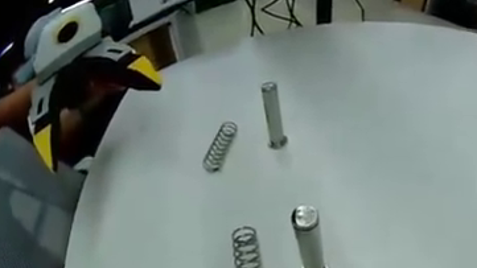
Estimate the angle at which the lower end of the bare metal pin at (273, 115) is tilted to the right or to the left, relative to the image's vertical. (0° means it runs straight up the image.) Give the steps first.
Ends: lower (279, 148); upper (268, 82)
Result: To the right by 9 degrees

